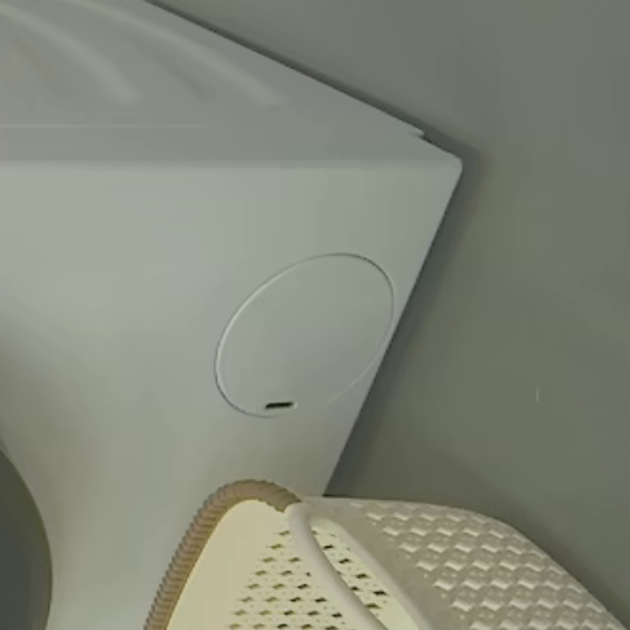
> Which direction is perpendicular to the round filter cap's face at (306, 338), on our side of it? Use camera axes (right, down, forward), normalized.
(0.53, 0.57, -0.62)
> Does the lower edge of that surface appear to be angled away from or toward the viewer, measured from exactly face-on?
away
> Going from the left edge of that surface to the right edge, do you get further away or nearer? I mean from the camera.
further away
